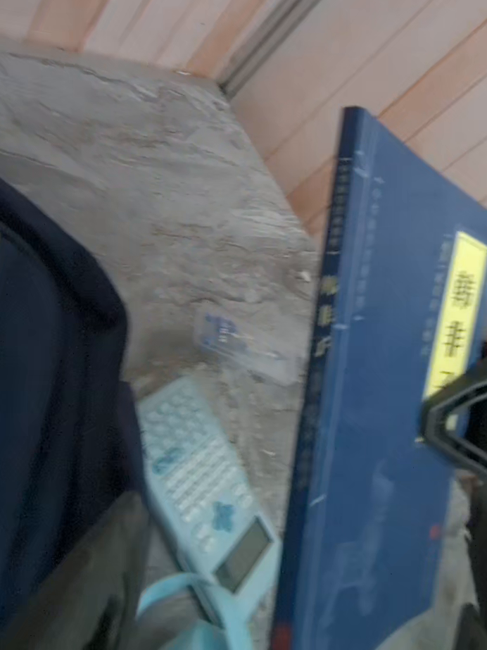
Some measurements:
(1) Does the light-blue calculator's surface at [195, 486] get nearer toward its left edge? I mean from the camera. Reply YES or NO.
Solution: YES
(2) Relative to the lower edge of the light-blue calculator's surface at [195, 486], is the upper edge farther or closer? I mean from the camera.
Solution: Farther
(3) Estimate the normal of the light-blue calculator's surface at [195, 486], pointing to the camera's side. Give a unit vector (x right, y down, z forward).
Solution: [0.65, -0.43, -0.63]
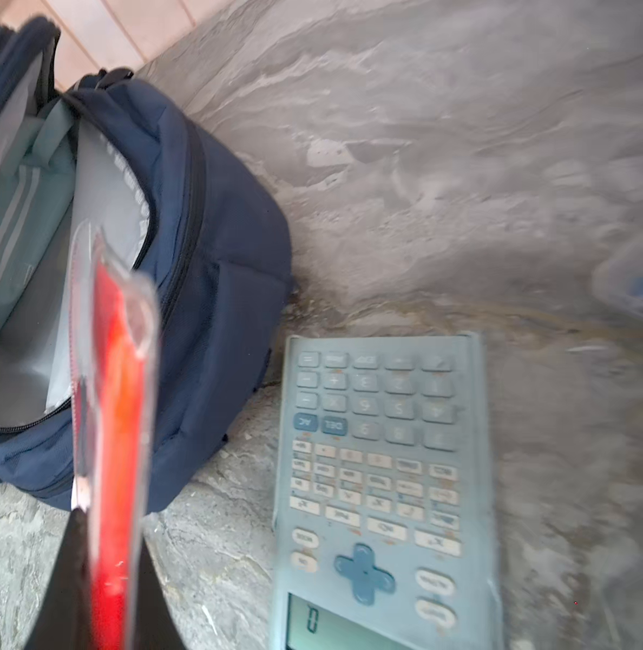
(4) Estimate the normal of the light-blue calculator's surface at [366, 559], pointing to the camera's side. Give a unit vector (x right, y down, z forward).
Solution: [-0.27, -0.32, -0.91]
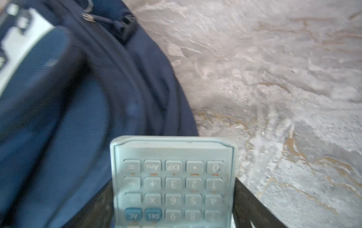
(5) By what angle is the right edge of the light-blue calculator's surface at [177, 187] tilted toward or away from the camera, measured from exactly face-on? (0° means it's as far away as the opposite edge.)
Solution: Away by 3°
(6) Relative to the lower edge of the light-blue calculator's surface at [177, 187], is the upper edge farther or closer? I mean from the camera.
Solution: Closer
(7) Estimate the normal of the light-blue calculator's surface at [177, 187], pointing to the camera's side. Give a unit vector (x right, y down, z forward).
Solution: [0.08, 0.13, -0.99]
